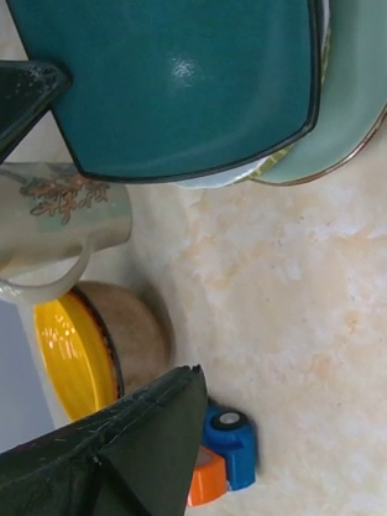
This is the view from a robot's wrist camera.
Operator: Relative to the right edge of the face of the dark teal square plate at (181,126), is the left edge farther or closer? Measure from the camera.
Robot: Farther.
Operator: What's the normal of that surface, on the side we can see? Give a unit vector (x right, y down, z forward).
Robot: [-0.72, 0.25, -0.65]
